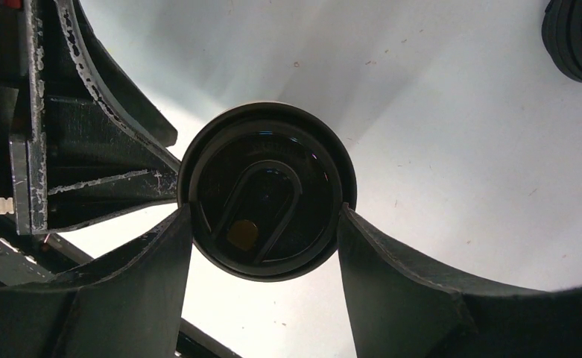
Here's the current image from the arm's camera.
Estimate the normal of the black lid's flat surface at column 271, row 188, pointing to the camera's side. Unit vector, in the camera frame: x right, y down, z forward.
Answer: (0.04, 0.13, -0.99)
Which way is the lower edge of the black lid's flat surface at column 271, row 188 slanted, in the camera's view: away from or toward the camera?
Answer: Away from the camera
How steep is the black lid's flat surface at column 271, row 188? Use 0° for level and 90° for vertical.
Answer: 5 degrees
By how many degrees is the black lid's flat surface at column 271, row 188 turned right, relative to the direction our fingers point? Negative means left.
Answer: -2
